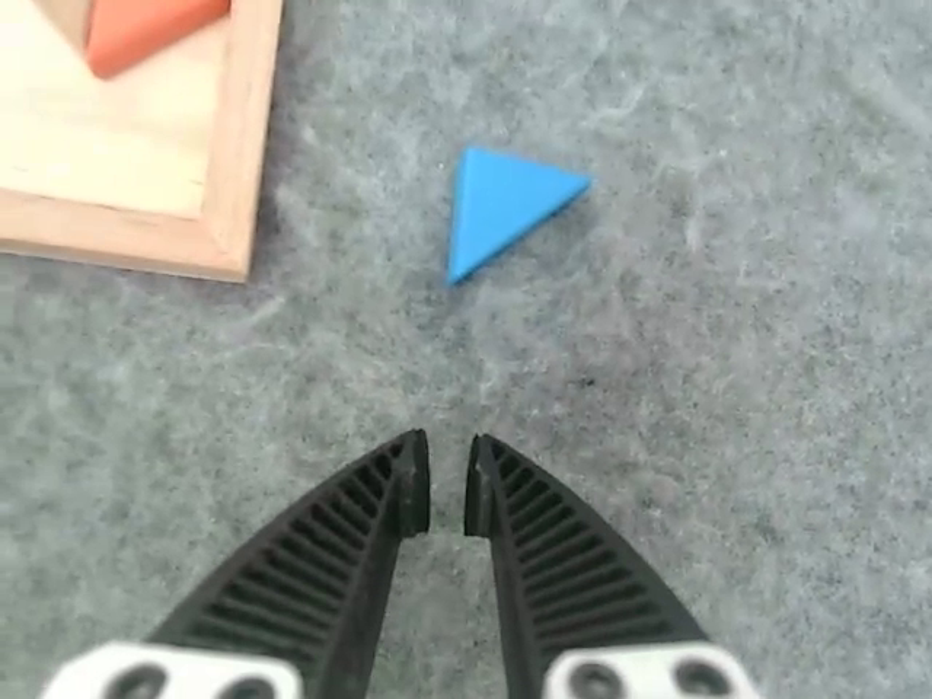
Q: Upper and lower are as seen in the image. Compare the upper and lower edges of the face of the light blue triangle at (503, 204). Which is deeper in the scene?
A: Upper.
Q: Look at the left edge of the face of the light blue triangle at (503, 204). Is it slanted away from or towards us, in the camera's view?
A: Towards.
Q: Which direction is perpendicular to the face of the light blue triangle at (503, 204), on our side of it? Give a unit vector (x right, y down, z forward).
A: x=0.29, y=-0.16, z=-0.94
